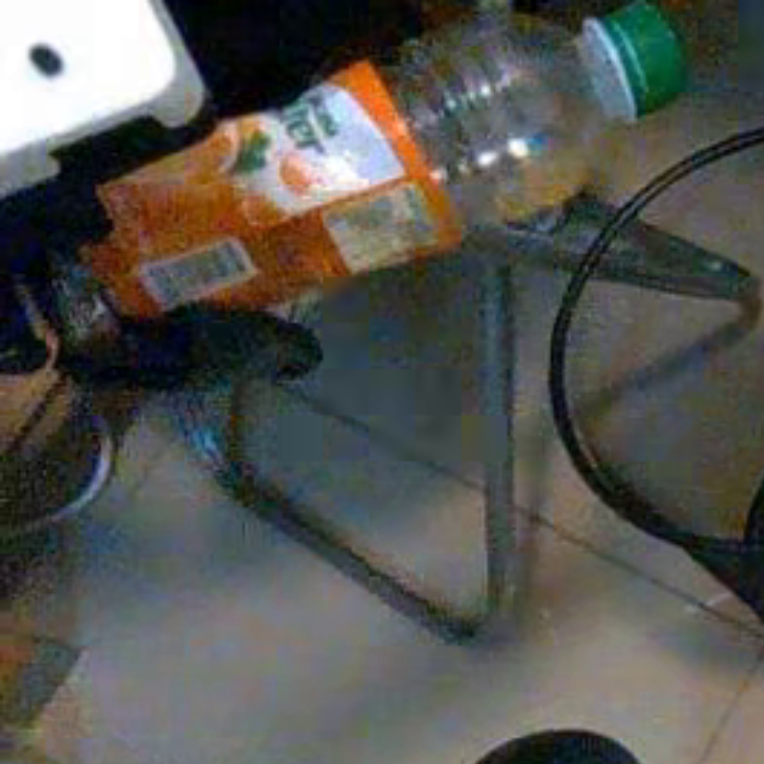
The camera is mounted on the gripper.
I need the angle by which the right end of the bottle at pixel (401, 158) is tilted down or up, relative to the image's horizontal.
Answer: 22° up.
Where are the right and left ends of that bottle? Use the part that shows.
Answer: (677, 45) and (97, 282)
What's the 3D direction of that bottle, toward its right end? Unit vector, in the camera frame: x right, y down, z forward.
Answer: x=0.88, y=-0.45, z=-0.14
